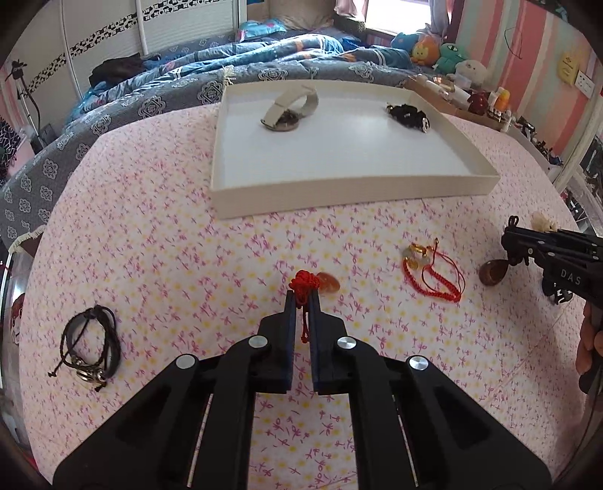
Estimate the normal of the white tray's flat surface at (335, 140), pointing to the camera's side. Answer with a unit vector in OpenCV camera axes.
(0.06, -0.52, -0.85)
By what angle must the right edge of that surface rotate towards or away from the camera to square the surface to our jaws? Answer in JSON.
{"turn": "towards", "degrees": 2}
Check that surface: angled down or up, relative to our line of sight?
up
